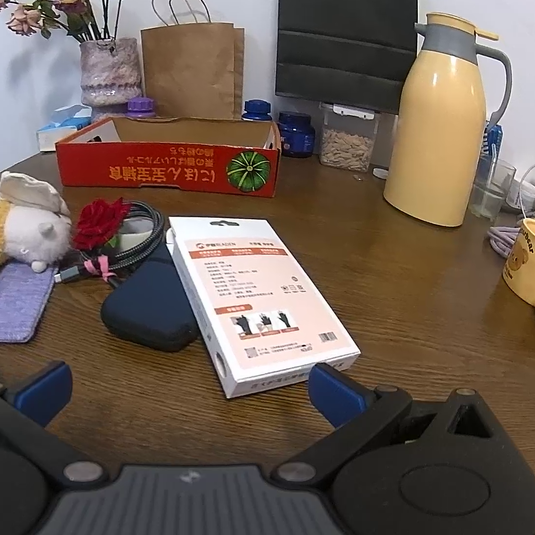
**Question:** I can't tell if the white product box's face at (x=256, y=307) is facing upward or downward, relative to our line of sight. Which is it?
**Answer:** upward

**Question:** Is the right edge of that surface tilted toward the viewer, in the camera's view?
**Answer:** no

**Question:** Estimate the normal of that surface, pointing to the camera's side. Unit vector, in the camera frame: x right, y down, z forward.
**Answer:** (0.30, -0.75, -0.59)

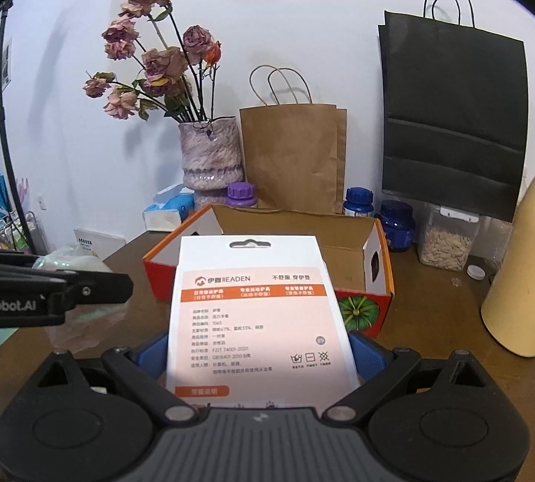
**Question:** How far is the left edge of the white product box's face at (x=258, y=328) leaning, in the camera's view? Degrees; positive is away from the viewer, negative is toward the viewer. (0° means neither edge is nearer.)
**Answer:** -3

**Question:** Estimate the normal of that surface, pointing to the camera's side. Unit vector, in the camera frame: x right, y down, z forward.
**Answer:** (0.08, -0.73, -0.68)

